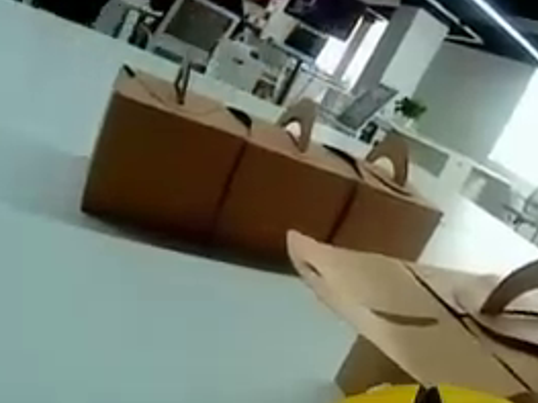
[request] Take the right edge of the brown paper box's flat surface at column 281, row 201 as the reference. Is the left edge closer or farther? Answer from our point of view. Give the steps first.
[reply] Normal (right, down, forward): (0.26, 0.43, -0.86)
Result: Closer.
